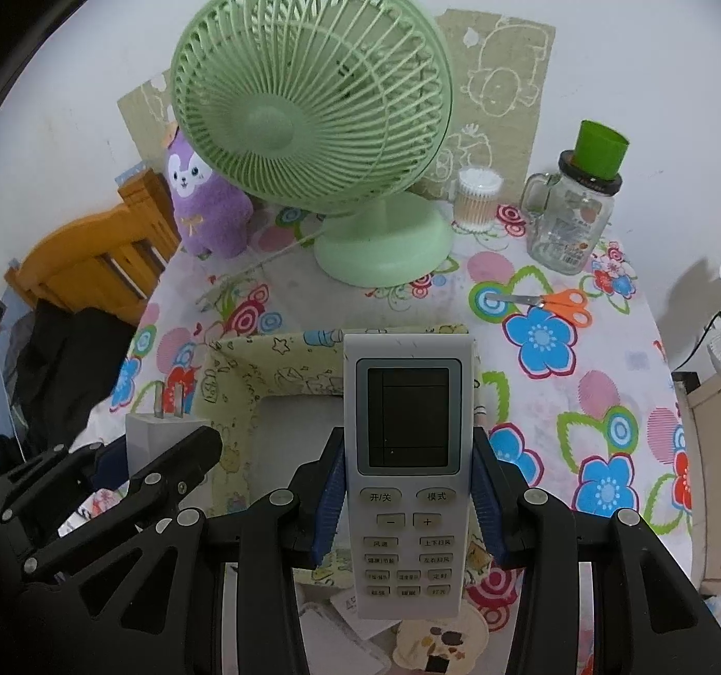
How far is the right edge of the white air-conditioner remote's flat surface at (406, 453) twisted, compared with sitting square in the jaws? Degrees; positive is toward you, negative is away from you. -1
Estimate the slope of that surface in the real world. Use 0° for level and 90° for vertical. 26 degrees
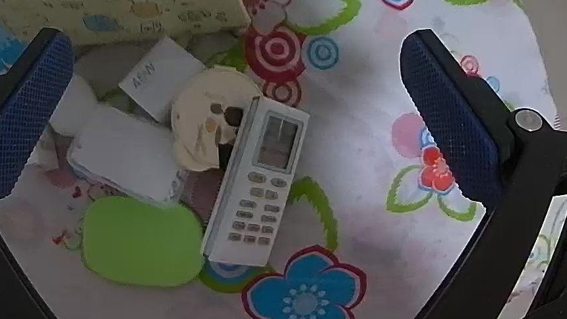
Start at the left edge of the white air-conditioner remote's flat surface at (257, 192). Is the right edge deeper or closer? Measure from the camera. deeper
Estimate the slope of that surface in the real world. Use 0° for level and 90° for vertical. 32 degrees
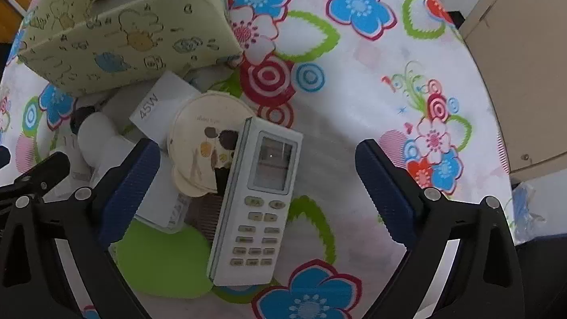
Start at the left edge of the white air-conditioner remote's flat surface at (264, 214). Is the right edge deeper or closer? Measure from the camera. deeper
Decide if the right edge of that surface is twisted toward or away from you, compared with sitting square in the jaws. away from me
